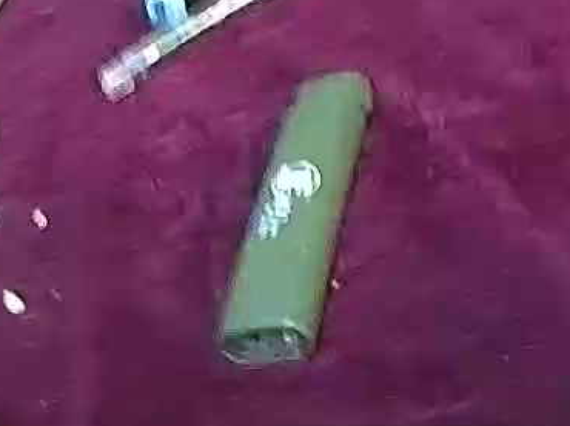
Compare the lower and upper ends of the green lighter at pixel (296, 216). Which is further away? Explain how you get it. Ends: upper (342, 67); lower (260, 368)
Axis, lower to upper (right, down, forward): x=0.18, y=-0.70, z=0.69
Result: The upper end.
